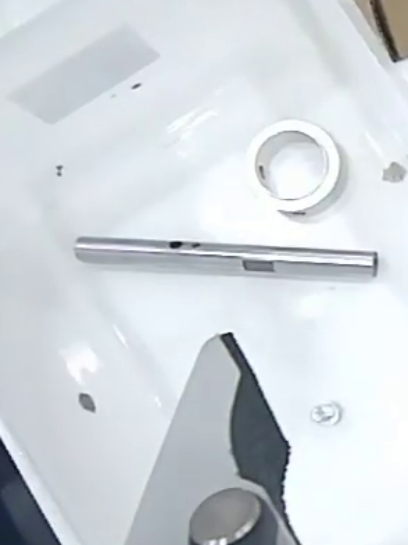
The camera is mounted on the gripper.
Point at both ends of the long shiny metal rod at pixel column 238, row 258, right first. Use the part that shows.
column 378, row 268 and column 74, row 249
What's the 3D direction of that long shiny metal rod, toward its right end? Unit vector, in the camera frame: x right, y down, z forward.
x=0.90, y=0.08, z=-0.43
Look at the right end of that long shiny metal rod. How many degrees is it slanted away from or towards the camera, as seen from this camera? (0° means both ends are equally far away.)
24 degrees towards
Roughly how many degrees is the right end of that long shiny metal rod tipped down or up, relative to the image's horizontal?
4 degrees down
